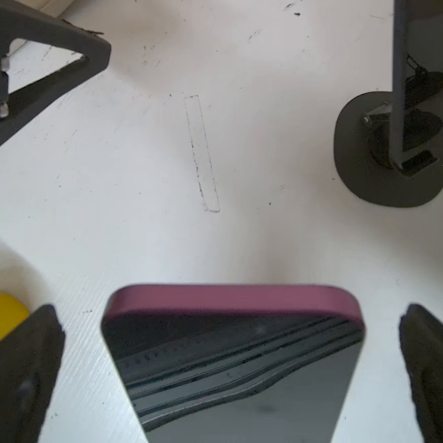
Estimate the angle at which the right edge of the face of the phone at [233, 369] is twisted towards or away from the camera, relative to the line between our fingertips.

1 degree away from the camera.

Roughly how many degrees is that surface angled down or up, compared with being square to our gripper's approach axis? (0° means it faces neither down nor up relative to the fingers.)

6 degrees down.

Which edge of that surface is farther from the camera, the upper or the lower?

The lower edge.

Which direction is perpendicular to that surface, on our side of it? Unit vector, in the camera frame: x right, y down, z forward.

[0.01, 0.72, -0.69]

